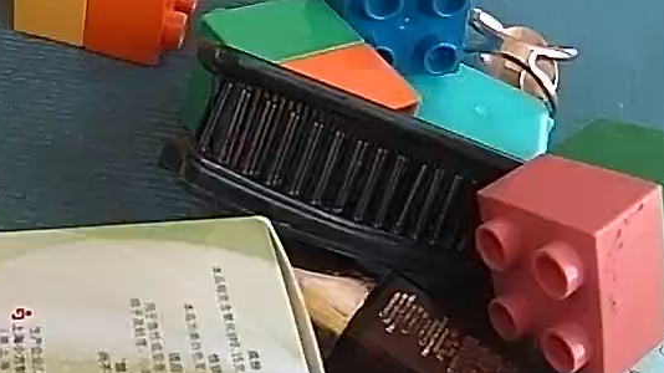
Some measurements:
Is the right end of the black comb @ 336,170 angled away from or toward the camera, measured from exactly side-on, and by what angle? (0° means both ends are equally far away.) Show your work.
Ends: right 496,239; left 172,105
Axis, left to right (right, down, forward): (0.92, 0.38, -0.09)
Result: 6 degrees toward.
